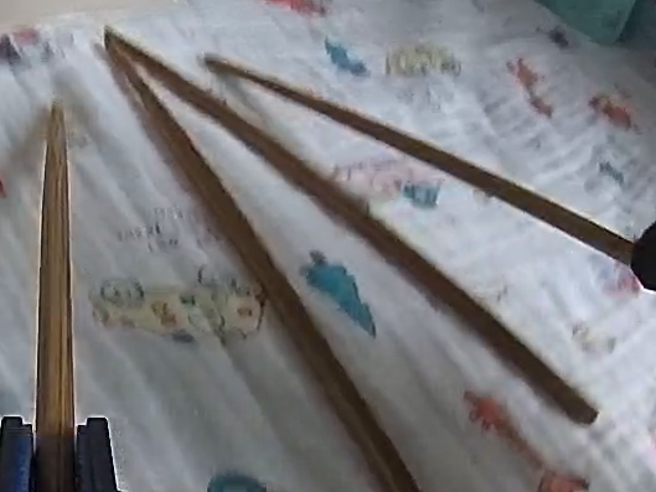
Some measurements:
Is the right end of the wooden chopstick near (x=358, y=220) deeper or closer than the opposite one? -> Closer
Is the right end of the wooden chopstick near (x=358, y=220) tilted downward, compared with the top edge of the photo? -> Yes
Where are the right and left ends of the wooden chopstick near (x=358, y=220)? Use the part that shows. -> (x=591, y=424) and (x=108, y=32)
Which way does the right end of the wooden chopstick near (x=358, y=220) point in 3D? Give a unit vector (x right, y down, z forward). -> (0.75, 0.61, -0.24)
